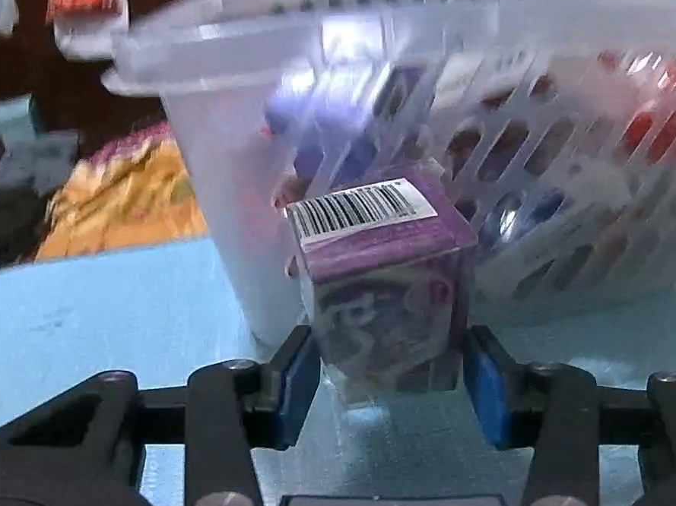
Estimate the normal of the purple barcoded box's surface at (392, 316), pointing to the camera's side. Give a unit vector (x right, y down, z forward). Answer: [0.08, 0.54, -0.84]
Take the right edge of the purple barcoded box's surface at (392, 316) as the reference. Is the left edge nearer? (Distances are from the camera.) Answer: yes
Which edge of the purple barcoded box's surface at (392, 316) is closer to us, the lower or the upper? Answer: upper
